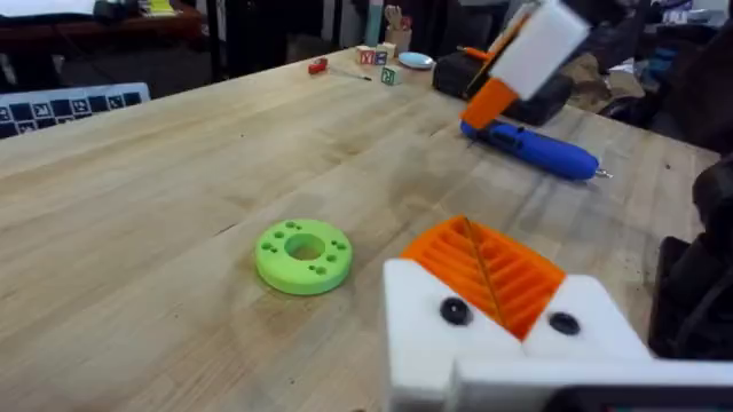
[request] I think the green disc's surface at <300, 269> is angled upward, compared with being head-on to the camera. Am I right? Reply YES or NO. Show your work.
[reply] Normal (right, down, forward): x=0.14, y=-0.80, z=-0.59
Result: YES
